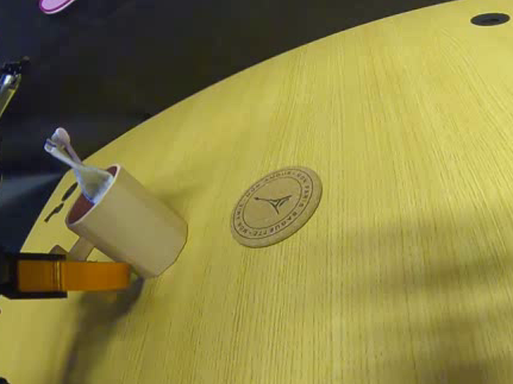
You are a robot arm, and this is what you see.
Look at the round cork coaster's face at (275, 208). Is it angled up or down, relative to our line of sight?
up

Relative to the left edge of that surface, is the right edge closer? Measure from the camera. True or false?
true

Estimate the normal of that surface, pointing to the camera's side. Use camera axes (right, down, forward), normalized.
(-0.55, -0.63, -0.55)

